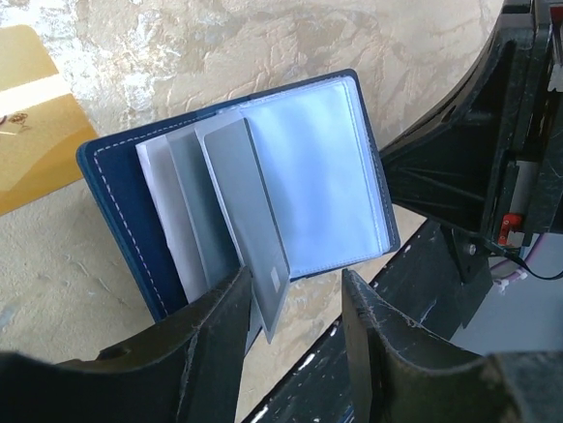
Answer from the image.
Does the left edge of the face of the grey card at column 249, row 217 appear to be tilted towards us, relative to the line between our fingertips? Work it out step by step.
Normal (right, down, forward): (0.93, -0.20, -0.32)
Line between the fingertips: (1.00, 0.00, -0.07)
Result: Yes
